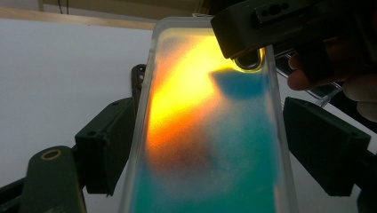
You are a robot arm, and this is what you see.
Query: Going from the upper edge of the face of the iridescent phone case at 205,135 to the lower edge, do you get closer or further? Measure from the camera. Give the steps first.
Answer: Normal (right, down, forward): x=-0.09, y=-0.37, z=-0.92
Result: closer
